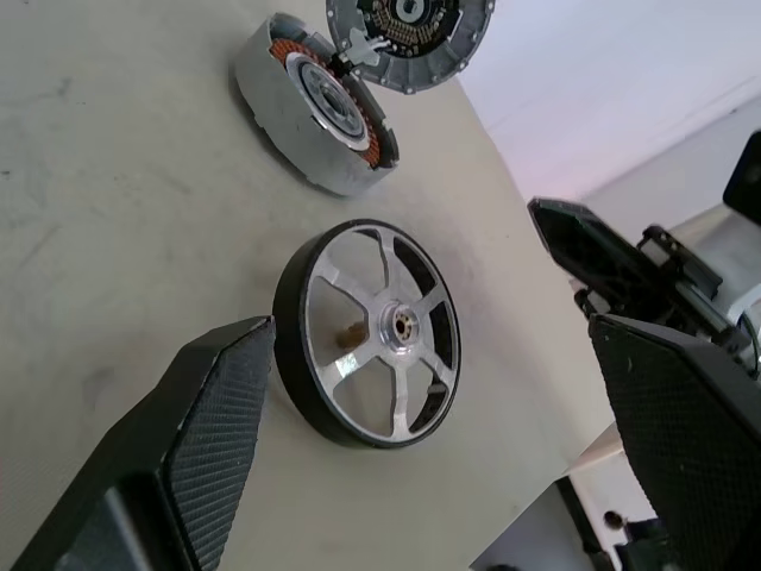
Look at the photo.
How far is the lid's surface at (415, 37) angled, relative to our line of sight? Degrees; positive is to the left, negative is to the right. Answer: -10
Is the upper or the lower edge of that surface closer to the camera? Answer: upper
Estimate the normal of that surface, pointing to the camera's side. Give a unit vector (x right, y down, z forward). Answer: (0.12, 0.62, -0.77)
